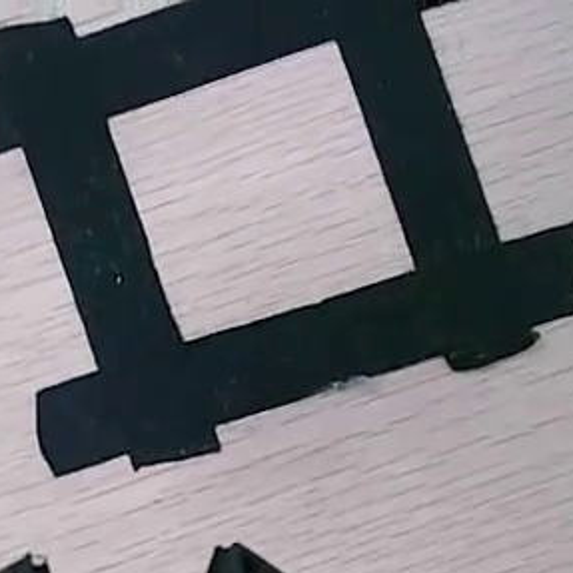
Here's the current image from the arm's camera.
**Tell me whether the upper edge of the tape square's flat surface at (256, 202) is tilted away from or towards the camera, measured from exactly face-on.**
away from the camera

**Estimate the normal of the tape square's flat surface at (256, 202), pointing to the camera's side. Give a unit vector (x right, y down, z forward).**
(0.14, -0.23, -0.96)

